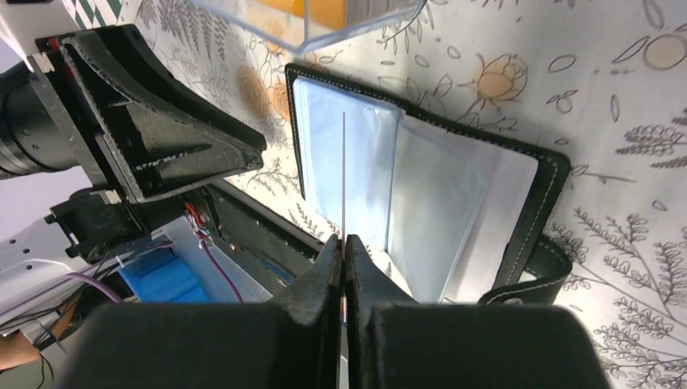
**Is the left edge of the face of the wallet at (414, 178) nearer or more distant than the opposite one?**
more distant

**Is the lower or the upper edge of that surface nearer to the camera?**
upper

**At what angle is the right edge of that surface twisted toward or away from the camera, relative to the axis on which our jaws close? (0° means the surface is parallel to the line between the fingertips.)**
43° toward

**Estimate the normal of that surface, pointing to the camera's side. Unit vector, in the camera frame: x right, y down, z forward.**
x=-0.69, y=0.46, z=-0.56

